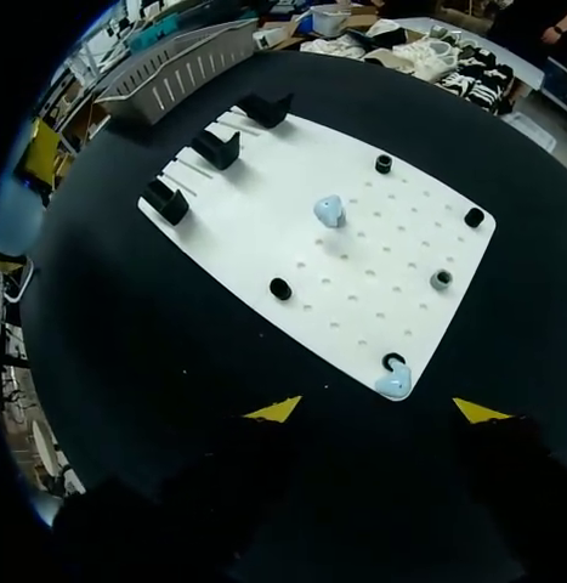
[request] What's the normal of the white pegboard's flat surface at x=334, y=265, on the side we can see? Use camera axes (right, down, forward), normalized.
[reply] [-0.25, -0.25, -0.94]
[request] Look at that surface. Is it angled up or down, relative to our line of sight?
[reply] Up
